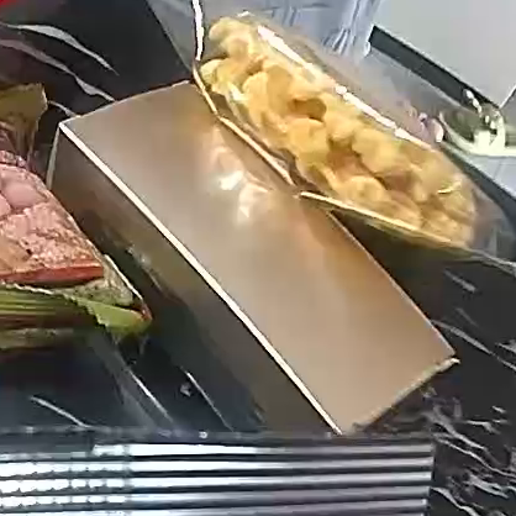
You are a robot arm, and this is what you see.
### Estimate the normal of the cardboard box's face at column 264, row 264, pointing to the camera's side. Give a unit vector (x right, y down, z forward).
(0.34, -0.60, -0.73)

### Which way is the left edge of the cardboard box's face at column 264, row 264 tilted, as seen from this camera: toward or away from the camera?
Toward the camera.

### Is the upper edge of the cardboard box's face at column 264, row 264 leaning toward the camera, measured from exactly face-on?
No.

